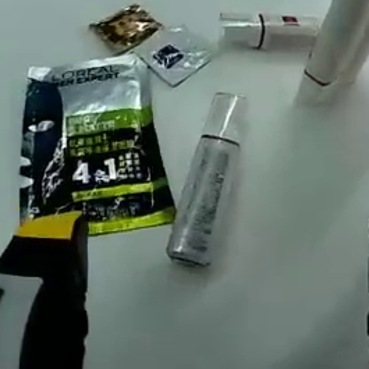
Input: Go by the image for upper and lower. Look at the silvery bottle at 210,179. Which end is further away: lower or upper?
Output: Upper.
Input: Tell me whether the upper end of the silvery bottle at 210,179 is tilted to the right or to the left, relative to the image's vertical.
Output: Right.
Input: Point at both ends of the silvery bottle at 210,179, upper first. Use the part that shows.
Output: 233,94 and 186,264
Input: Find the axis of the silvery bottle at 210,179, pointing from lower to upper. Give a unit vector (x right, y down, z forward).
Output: x=0.29, y=-0.89, z=0.35
